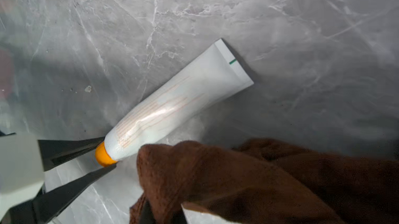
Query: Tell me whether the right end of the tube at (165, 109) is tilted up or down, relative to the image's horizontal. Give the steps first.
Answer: Ends: right (236, 57); left (97, 160)
Result: Up.
